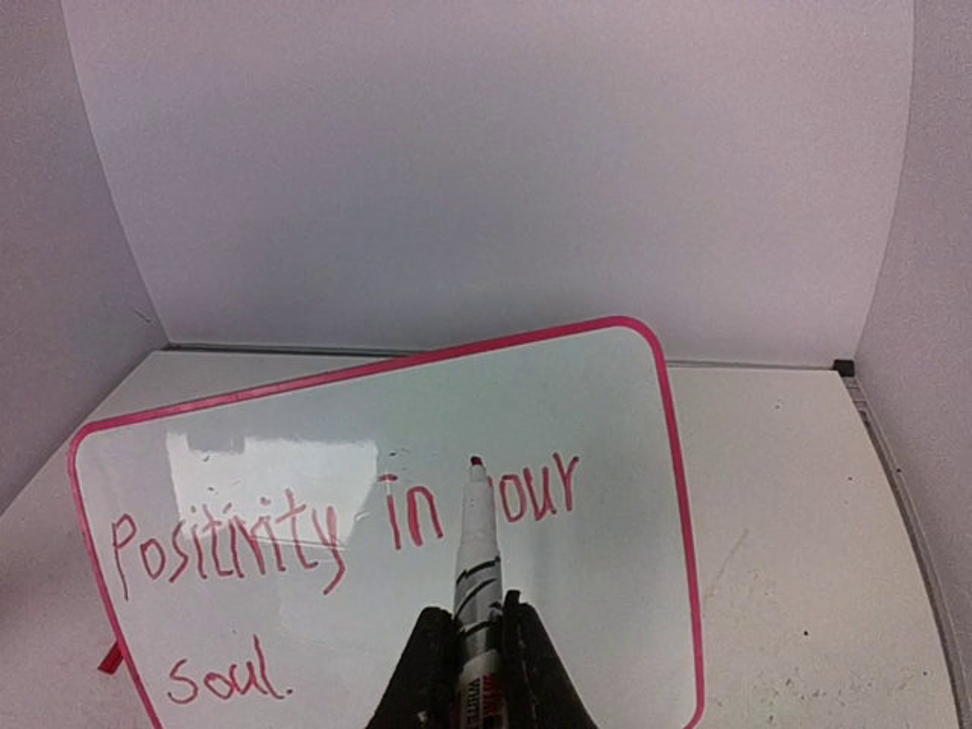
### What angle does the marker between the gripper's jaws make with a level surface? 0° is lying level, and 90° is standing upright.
14 degrees.

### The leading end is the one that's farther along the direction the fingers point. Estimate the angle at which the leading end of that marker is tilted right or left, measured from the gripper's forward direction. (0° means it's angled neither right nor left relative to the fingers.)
Right by 1 degree.

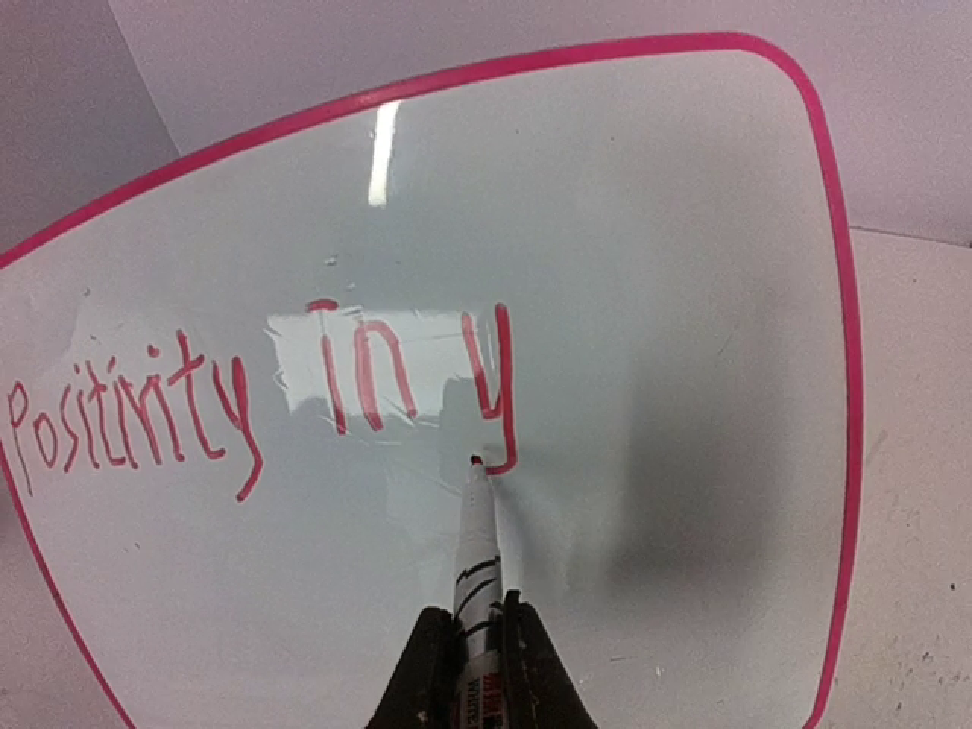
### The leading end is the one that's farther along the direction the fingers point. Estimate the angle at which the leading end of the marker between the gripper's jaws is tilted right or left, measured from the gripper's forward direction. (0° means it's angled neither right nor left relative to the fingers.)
0 degrees.

